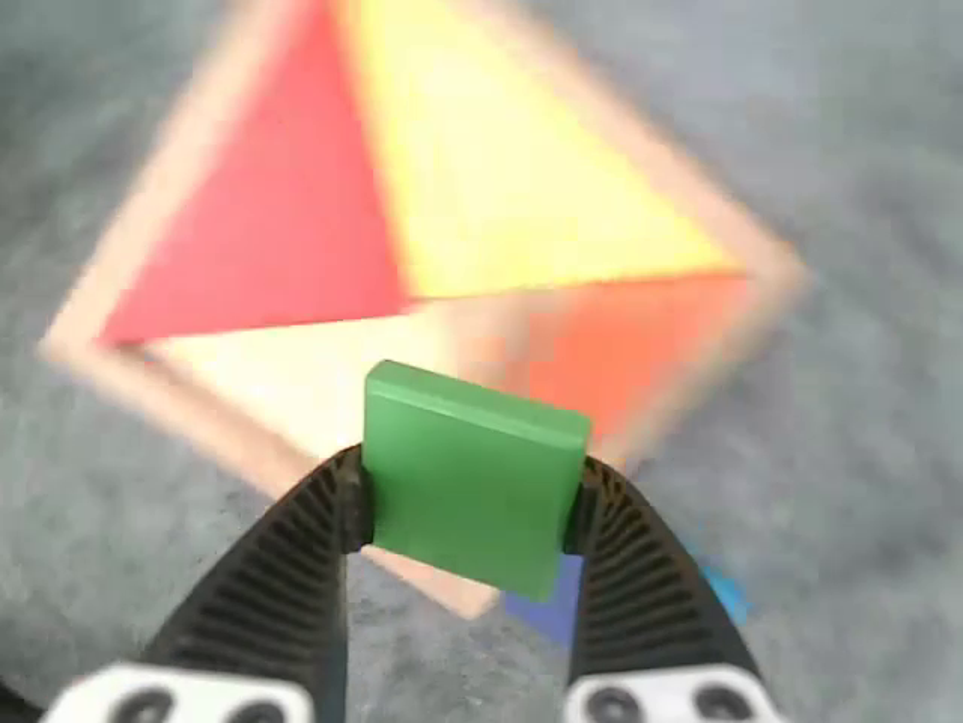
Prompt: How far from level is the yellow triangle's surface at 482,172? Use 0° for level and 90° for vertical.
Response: 3°

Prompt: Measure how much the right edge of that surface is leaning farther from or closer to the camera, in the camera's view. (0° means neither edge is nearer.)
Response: closer by 1°

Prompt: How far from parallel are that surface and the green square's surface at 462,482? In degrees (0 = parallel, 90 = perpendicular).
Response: 14°

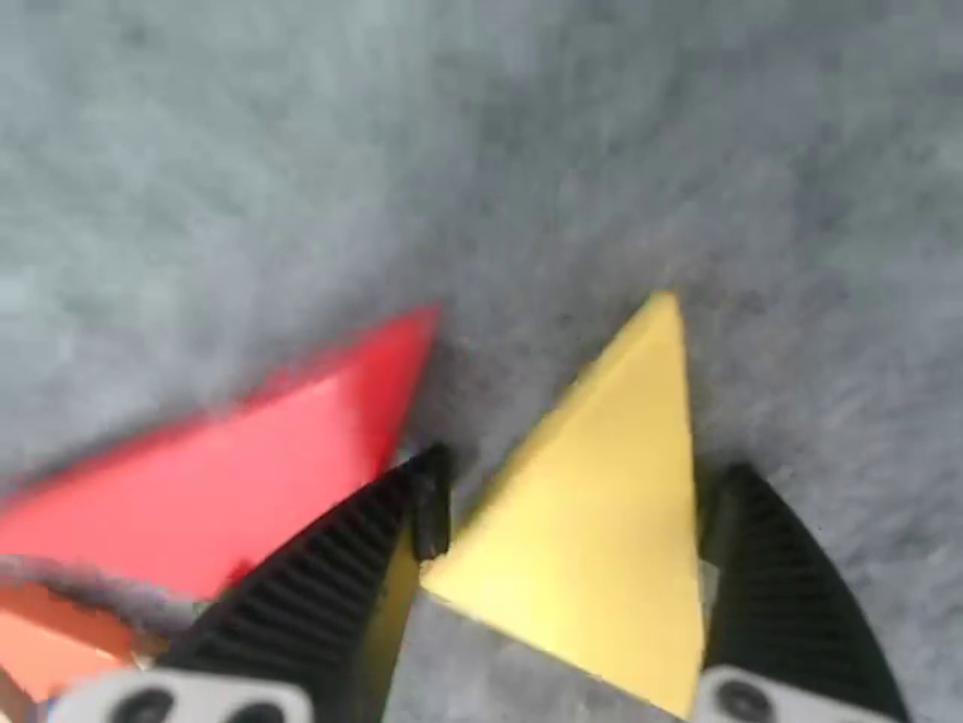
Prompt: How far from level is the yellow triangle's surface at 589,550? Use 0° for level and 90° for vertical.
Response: 5°

